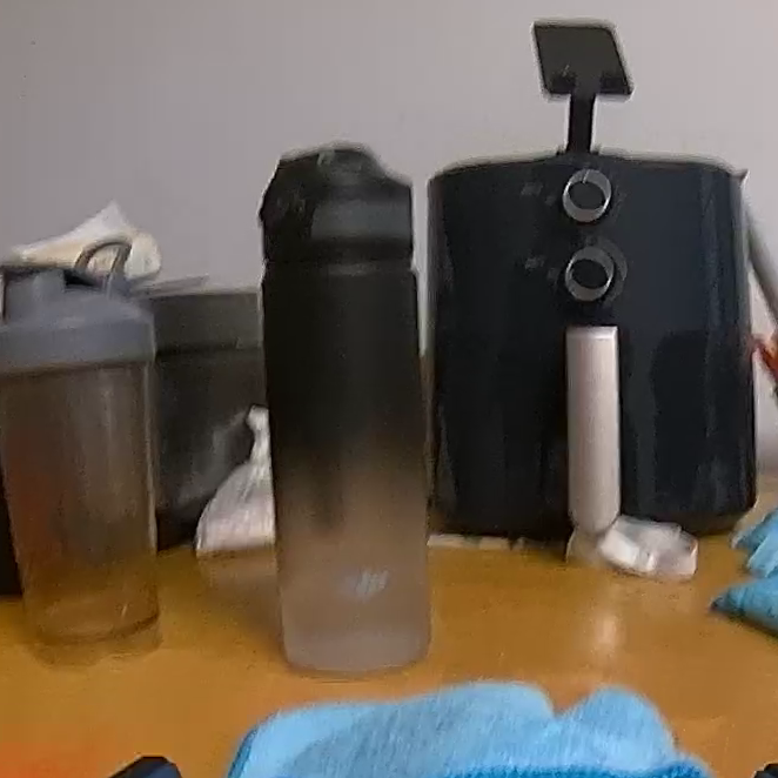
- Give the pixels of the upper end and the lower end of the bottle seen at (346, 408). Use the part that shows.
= (332, 145) and (366, 672)
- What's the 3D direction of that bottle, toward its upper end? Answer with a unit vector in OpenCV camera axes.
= [-0.06, -0.99, -0.09]
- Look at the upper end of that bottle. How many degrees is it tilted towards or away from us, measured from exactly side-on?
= 7° towards us.
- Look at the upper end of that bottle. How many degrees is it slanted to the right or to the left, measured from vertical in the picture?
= 4° to the left.
